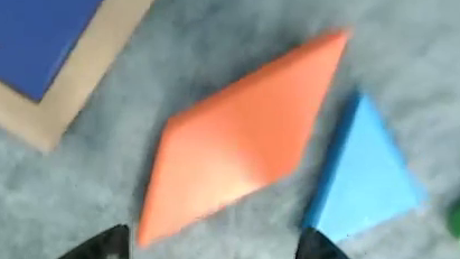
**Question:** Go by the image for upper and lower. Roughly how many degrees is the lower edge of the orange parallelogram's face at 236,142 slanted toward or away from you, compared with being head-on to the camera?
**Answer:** away by 25 deg

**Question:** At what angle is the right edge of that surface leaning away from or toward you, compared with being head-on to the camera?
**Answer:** away by 6 deg

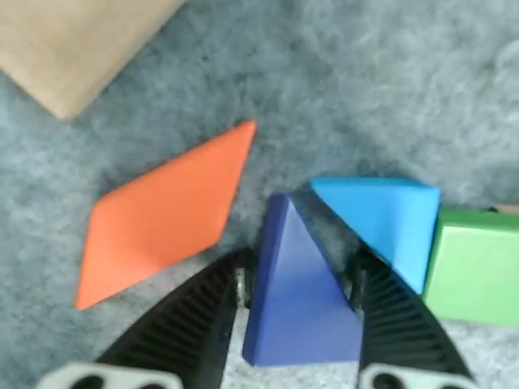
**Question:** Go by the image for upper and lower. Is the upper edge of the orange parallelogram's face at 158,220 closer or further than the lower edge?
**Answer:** closer

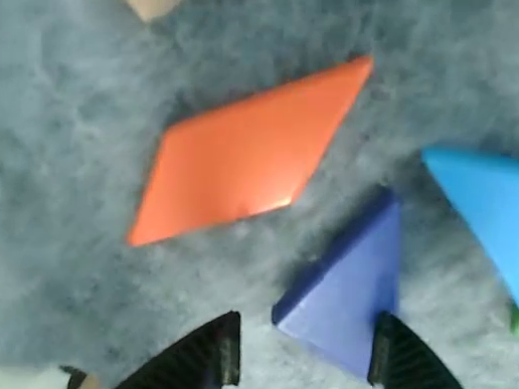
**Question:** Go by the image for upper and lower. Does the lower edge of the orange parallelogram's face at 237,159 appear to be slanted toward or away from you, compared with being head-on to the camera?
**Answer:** away

